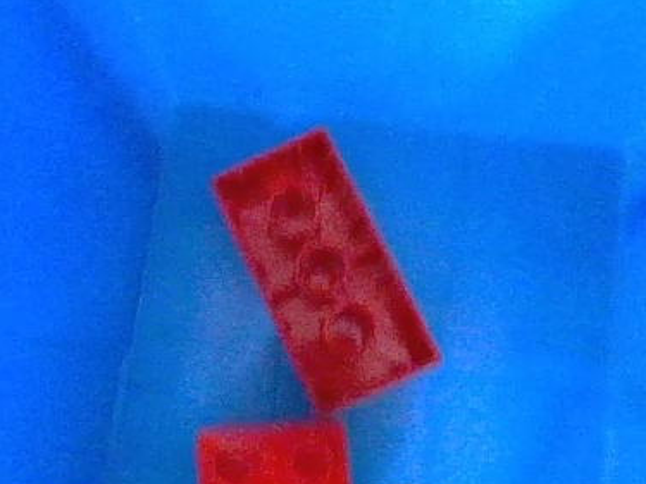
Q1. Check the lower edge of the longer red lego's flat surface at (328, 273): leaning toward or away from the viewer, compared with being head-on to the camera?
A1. Toward the viewer.

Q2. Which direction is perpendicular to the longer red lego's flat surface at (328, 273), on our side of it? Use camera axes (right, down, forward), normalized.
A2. x=0.04, y=-0.21, z=-0.98

